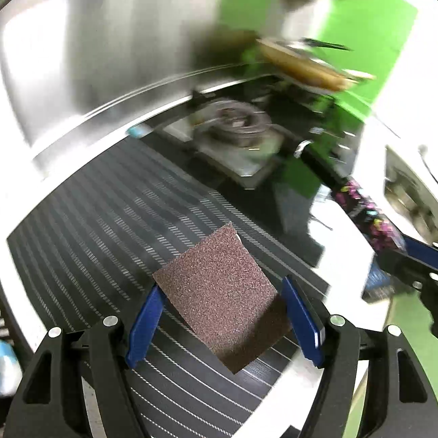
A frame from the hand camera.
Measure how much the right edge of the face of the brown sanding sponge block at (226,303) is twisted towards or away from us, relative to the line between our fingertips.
8 deg away from us
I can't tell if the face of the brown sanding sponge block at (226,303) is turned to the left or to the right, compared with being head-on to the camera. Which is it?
To the right
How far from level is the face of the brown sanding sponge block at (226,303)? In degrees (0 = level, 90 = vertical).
20 deg
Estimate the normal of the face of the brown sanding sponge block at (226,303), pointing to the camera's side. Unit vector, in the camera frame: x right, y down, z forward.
(0.14, -0.18, -0.97)
